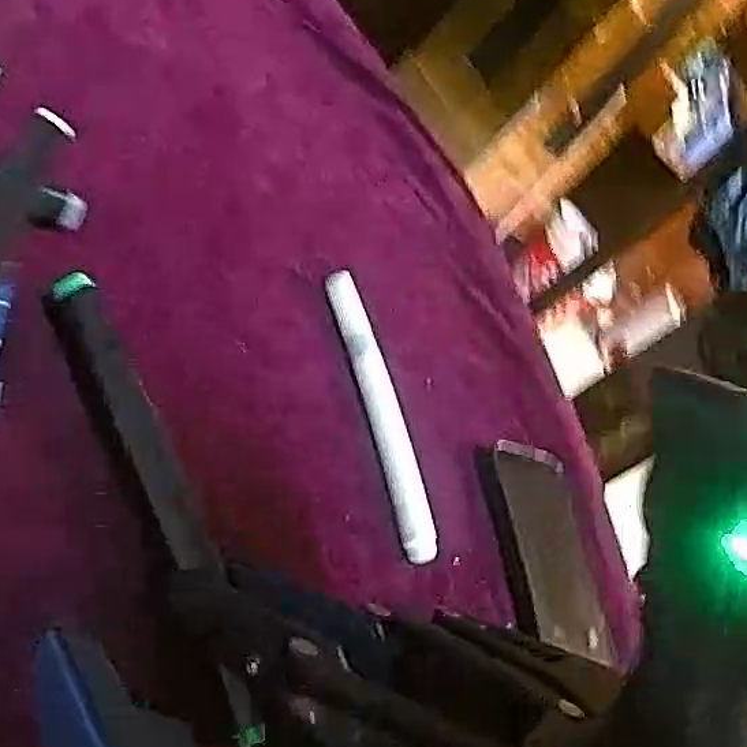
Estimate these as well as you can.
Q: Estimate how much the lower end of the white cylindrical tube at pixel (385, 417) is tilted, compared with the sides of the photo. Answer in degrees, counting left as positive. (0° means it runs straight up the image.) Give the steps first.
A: Ends: lower (425, 563); upper (334, 273)
Result: -17
